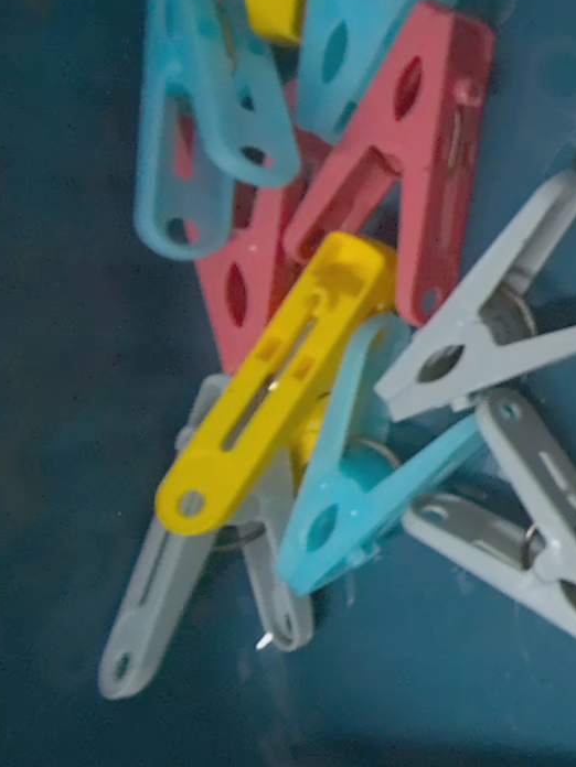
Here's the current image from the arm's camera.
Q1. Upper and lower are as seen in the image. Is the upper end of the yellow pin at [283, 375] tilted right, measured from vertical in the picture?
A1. yes

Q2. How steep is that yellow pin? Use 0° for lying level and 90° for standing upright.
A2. 8°

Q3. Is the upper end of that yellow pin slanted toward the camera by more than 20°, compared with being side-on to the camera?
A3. yes

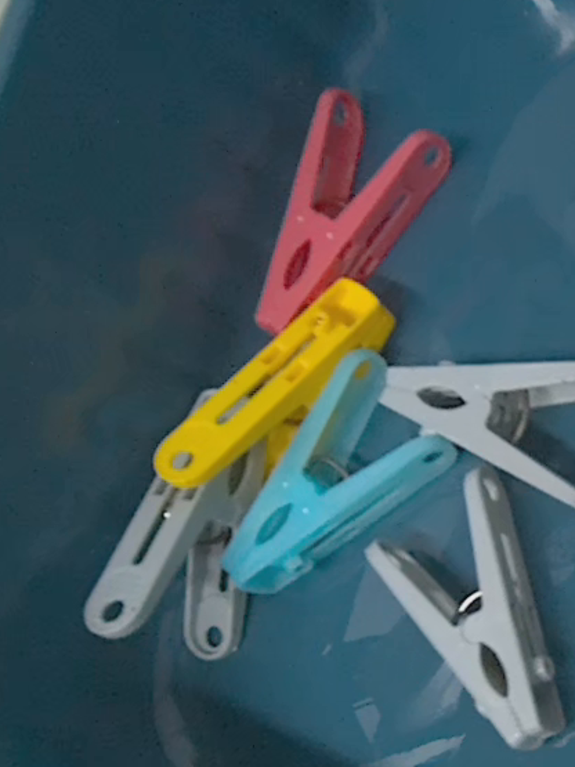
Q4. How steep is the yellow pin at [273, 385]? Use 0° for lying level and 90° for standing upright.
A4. 19°

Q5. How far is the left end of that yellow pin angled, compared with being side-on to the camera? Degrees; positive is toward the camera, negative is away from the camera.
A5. 5

